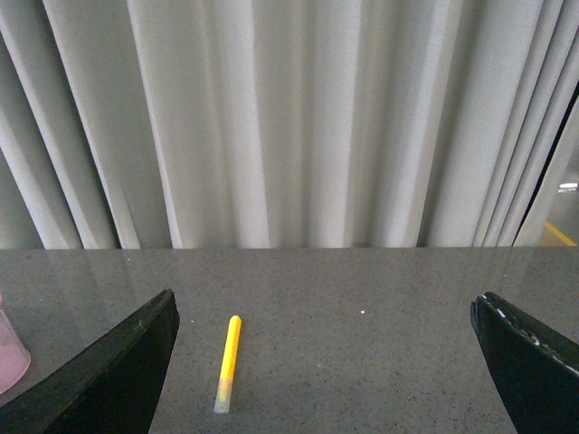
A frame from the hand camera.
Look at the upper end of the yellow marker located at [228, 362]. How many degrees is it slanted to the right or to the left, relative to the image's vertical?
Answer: Right by 9 deg.
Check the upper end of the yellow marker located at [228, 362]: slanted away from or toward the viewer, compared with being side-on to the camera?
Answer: Away.
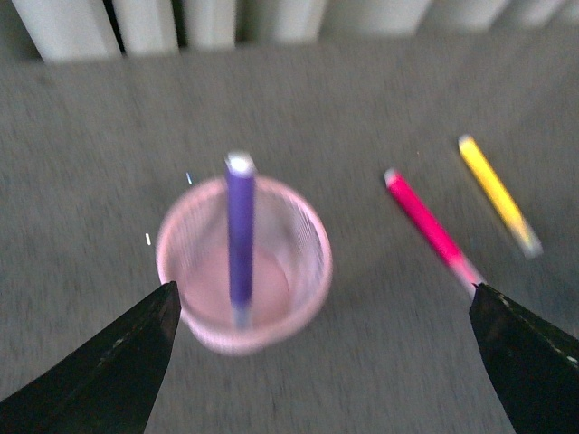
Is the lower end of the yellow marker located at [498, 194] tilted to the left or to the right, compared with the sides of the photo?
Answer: Right.
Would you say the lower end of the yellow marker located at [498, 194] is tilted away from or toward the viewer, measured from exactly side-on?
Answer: Toward.
